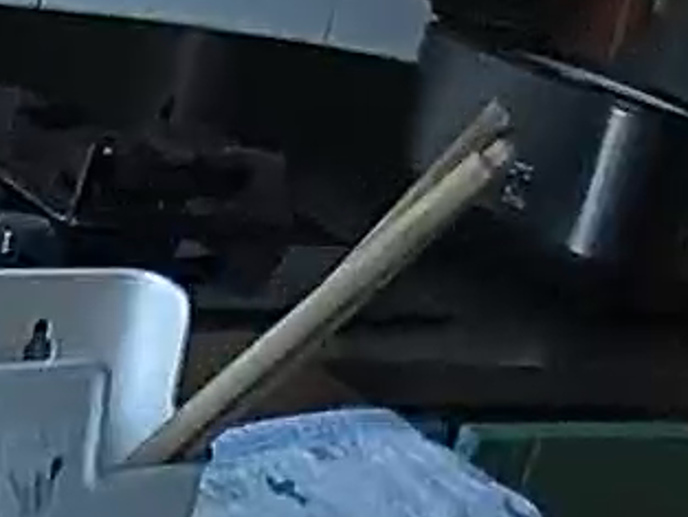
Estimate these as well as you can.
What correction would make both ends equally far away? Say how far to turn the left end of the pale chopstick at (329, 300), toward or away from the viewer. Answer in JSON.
{"turn": "toward", "degrees": 21}
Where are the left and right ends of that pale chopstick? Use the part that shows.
(139, 476) and (519, 127)
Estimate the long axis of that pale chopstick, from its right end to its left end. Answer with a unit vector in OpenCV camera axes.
[-0.69, 0.65, 0.32]
